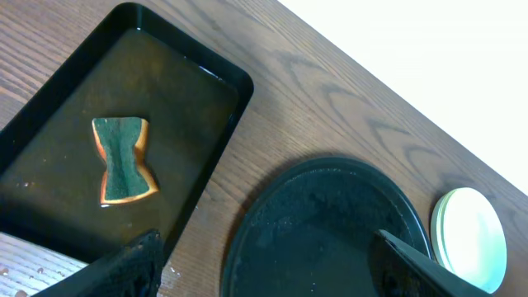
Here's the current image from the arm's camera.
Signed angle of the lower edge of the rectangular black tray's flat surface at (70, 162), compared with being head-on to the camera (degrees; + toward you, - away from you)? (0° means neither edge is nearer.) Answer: 10
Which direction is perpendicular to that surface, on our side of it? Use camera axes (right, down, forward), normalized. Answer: x=0.40, y=-0.22, z=-0.89
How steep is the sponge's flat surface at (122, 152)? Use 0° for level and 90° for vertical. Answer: 2°
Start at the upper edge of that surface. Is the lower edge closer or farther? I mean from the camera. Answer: closer
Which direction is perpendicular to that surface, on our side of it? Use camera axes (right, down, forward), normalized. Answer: x=0.42, y=-0.24, z=-0.87
